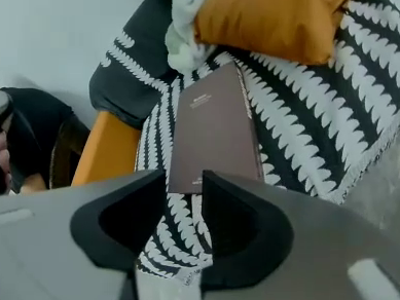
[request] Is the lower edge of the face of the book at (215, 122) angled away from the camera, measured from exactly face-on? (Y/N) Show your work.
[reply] Normal (right, down, forward): [-0.65, -0.25, -0.72]
Result: N
